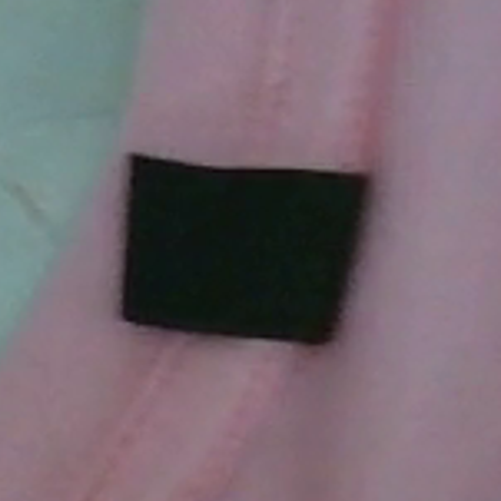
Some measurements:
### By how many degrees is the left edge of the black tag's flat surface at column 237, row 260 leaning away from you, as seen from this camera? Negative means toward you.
0

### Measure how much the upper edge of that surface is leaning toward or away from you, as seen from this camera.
15° away from me

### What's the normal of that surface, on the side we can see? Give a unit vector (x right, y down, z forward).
[0.01, -0.27, -0.96]

